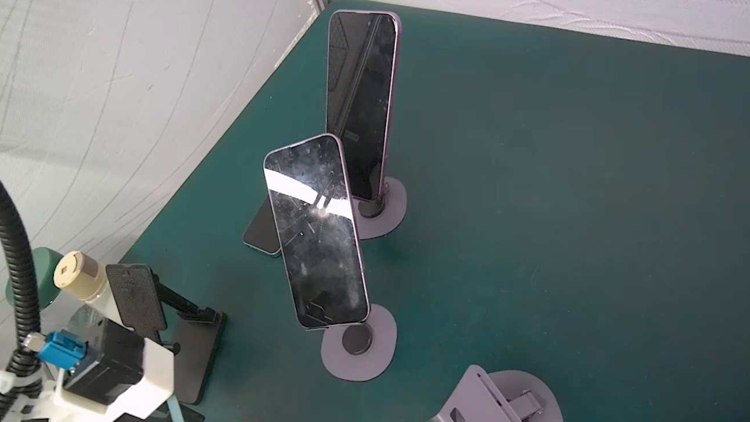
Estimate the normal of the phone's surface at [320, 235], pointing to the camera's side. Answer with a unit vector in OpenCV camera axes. [-0.23, 0.02, -0.97]
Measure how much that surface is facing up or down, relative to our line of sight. 4 degrees down
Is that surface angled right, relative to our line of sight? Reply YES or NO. NO
